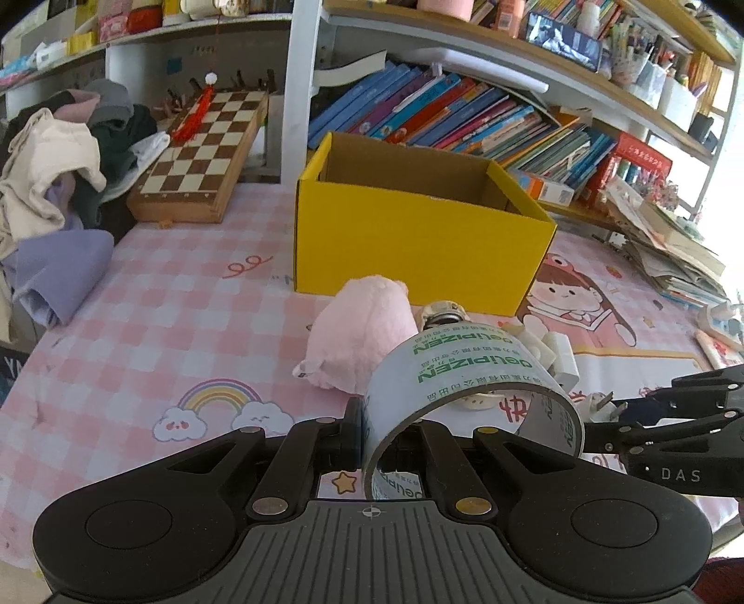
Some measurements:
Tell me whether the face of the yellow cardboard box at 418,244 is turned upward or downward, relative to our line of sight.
down
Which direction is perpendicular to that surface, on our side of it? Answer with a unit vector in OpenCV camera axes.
x=0.00, y=0.64, z=-0.76
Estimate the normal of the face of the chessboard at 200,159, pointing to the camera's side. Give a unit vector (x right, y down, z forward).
x=0.14, y=-0.41, z=-0.90
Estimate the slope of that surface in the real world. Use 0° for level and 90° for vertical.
25 degrees
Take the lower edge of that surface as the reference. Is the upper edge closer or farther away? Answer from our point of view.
farther away
